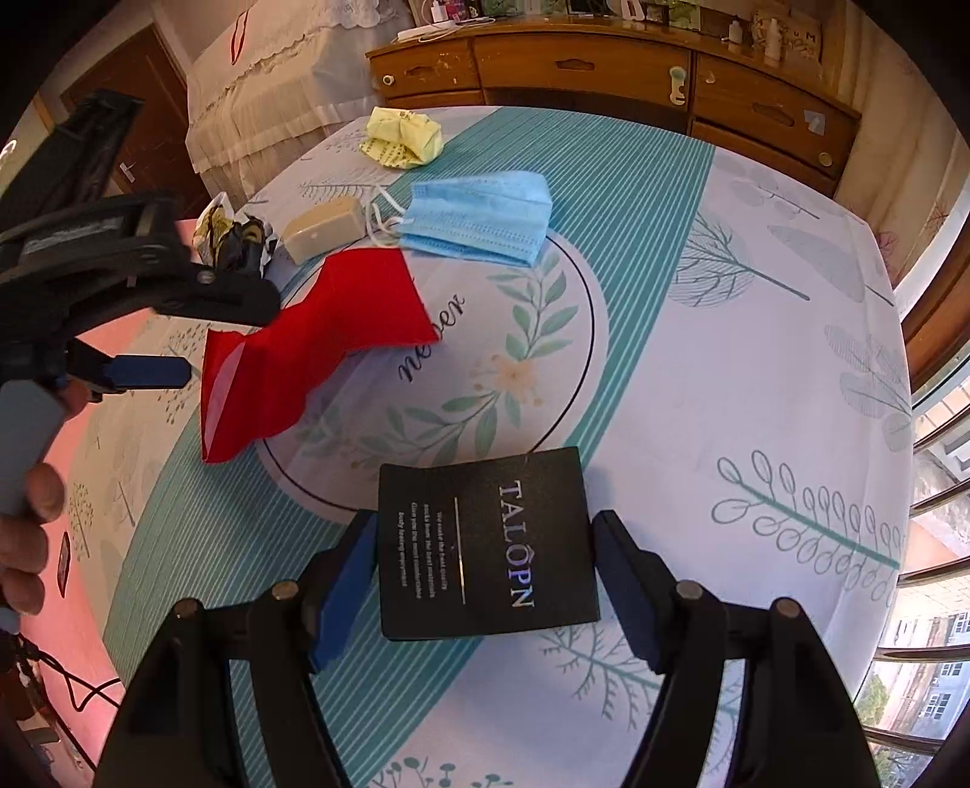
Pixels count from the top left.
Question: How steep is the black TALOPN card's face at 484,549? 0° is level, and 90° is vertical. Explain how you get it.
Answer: Normal (right, down, forward): x=-0.07, y=-0.51, z=-0.86
Up: x=-0.18, y=-0.46, z=-0.87
Result: 8°.

